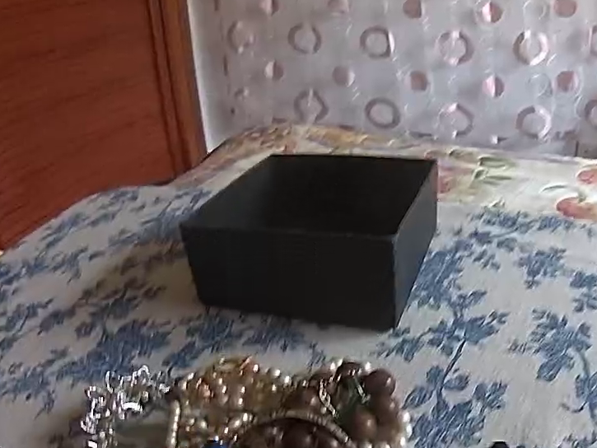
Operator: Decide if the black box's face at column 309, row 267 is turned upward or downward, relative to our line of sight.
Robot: Downward.
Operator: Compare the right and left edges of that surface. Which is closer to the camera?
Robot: The right edge.
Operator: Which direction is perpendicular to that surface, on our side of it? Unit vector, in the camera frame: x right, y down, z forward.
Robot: (-0.38, 0.44, -0.82)
